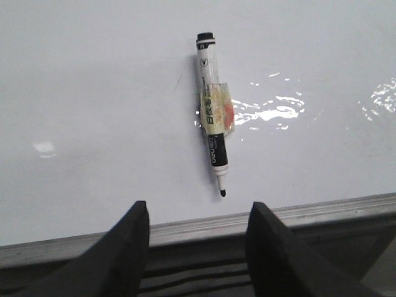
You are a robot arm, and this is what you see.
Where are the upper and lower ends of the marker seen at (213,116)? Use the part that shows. (202,33) and (223,196)
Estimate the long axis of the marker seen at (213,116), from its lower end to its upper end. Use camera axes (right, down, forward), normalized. (-0.14, -0.96, -0.24)
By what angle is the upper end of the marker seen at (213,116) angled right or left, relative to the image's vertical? Left by 7 degrees
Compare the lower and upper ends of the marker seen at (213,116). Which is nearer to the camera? Upper
